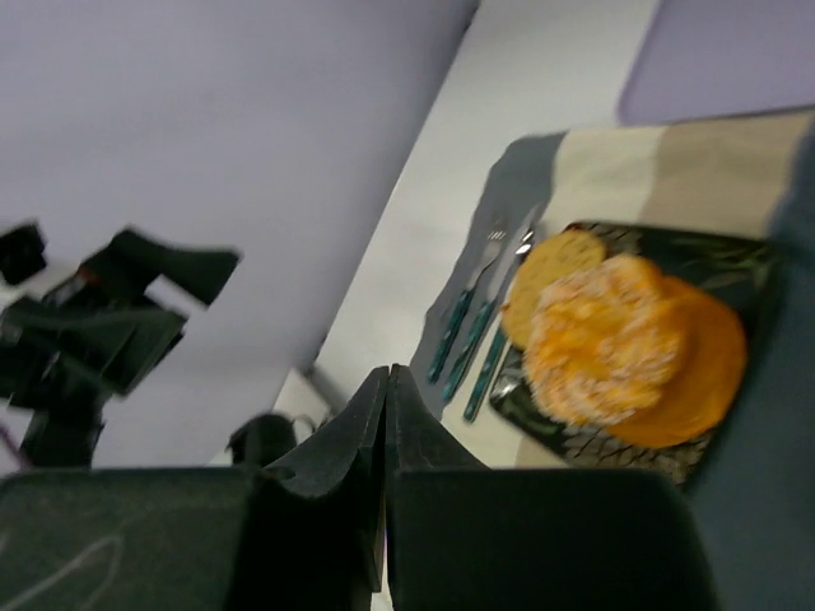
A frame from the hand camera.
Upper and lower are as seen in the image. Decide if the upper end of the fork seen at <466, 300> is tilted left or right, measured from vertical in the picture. Right.
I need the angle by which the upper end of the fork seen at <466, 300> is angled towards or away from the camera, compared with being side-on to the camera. Away by 6°.
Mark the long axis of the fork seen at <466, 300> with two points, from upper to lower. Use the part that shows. <505, 217> and <427, 381>
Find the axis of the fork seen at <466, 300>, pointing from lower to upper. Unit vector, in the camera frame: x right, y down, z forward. (0.43, -0.90, 0.03)
